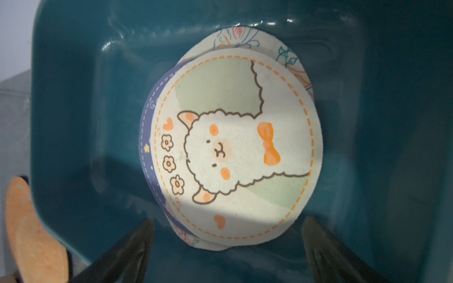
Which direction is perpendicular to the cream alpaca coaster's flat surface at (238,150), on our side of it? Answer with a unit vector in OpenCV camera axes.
x=-0.38, y=0.04, z=-0.92
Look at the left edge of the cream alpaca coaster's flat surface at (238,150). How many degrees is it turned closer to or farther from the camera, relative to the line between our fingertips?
22° farther
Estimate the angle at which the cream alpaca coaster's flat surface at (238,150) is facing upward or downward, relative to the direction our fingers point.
25° up
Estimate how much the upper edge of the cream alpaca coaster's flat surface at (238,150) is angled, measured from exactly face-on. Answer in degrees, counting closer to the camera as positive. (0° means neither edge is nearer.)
5
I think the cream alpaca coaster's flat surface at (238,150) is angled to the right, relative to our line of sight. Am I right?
no
